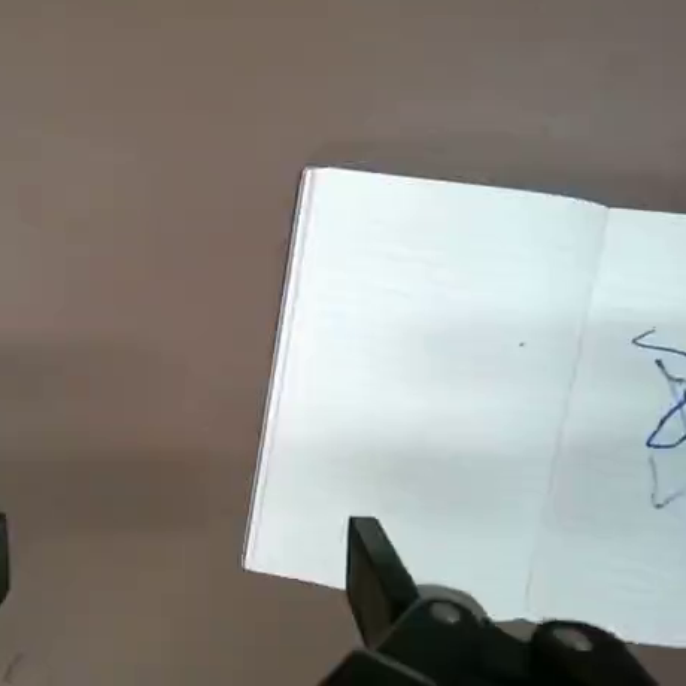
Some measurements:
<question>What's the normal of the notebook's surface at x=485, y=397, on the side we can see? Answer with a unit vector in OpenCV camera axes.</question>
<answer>(0.12, 0.13, -0.98)</answer>
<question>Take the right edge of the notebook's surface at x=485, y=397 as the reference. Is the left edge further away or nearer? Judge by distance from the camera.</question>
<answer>nearer</answer>
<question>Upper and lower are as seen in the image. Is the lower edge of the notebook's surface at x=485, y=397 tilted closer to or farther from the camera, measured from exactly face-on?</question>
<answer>farther</answer>
